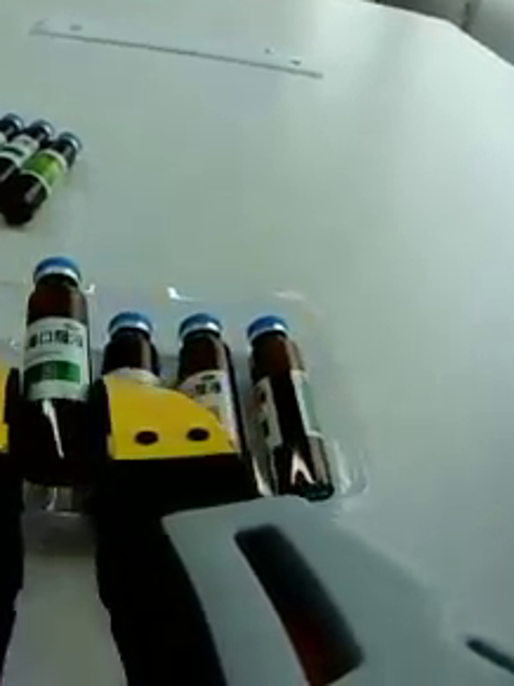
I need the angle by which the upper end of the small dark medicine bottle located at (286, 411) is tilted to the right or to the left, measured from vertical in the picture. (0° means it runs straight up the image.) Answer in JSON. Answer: {"direction": "left", "degrees": 13}
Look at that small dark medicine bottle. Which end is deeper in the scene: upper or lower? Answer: Upper.
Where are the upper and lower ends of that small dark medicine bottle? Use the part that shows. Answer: (262, 317) and (306, 504)
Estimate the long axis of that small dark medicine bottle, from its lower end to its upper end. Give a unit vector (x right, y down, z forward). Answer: (-0.22, -0.80, 0.56)
